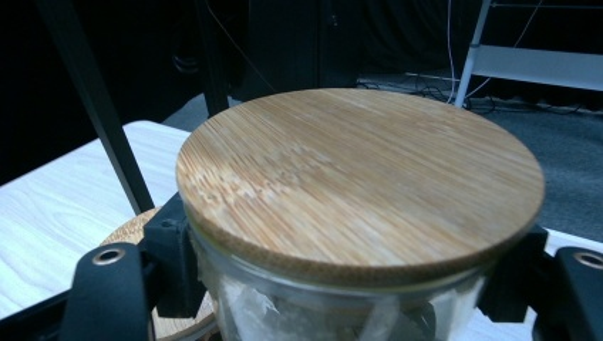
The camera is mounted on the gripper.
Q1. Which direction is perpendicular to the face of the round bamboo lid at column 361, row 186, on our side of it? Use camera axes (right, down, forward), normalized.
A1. (0.00, -0.81, -0.58)

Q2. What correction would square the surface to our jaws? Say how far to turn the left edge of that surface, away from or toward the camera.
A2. turn it toward the camera by 1°

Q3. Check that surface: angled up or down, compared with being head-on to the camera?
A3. up

